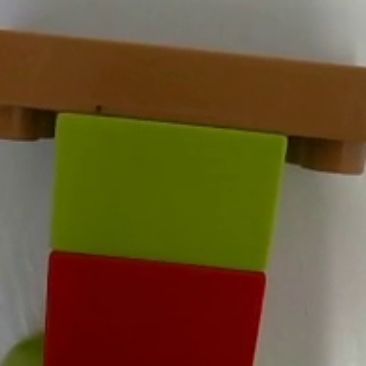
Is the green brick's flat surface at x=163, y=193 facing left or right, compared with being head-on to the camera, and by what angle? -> 0 degrees
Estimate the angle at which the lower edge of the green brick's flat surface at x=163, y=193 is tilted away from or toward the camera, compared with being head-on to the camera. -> away by 5 degrees
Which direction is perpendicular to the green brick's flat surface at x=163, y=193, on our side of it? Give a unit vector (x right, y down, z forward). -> [0.03, 0.08, -1.00]
